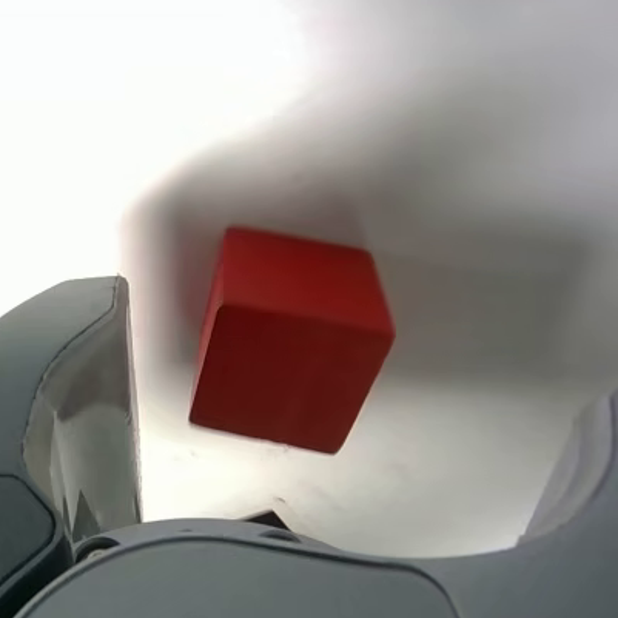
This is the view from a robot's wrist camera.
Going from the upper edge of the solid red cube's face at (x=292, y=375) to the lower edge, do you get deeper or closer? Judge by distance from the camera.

deeper

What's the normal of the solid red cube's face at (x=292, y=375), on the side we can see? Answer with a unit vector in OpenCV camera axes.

x=0.09, y=0.51, z=-0.86

